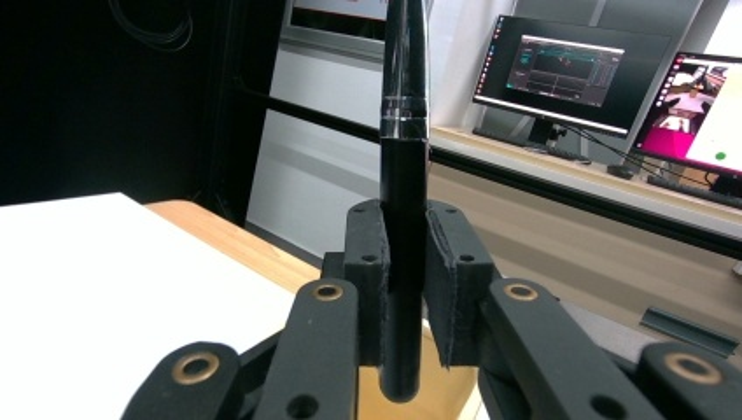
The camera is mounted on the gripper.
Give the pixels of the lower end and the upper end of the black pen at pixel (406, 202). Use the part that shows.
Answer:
(404, 401) and (407, 0)
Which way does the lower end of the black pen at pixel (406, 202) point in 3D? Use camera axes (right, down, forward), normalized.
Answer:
(0.01, 0.99, 0.14)
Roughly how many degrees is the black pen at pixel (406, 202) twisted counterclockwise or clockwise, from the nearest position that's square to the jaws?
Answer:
counterclockwise by 1°
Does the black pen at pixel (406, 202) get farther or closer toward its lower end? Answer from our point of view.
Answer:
farther
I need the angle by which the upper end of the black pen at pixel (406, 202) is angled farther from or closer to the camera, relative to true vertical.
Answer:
farther from the camera by 8°
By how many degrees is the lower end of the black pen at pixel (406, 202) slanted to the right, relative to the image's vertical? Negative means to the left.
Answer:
0
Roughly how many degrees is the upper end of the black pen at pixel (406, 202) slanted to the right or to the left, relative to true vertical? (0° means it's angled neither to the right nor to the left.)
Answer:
to the left by 15°
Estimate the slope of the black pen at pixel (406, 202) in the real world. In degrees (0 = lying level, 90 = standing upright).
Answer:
73°
